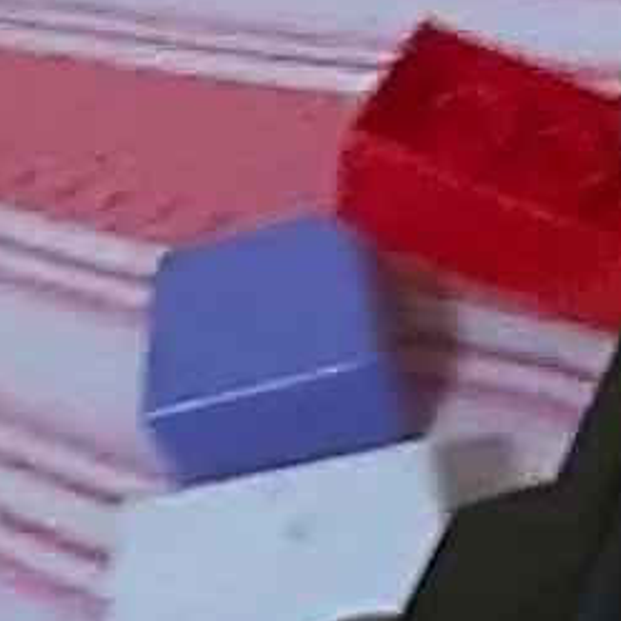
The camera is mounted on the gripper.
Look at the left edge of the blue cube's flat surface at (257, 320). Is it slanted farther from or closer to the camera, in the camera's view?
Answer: Farther
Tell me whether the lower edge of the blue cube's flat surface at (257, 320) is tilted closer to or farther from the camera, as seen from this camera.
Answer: Closer
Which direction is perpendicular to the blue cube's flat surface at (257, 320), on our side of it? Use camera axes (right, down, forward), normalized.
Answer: (-0.37, -0.67, -0.64)
